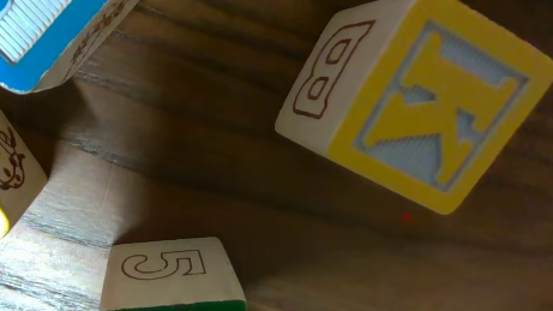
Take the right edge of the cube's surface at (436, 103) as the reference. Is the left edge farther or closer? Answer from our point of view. closer
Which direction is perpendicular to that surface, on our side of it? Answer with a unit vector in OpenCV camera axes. (0.29, 0.22, -0.93)
